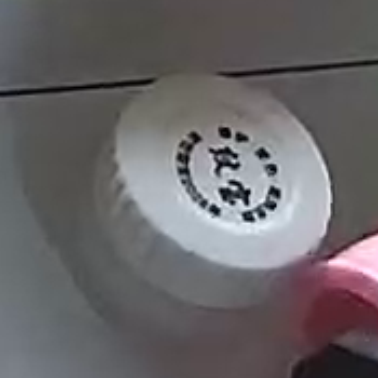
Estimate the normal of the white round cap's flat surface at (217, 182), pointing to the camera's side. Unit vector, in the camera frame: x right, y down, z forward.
[0.36, -0.56, -0.75]
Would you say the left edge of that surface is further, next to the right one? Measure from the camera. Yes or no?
no
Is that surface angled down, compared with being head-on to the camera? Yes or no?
no
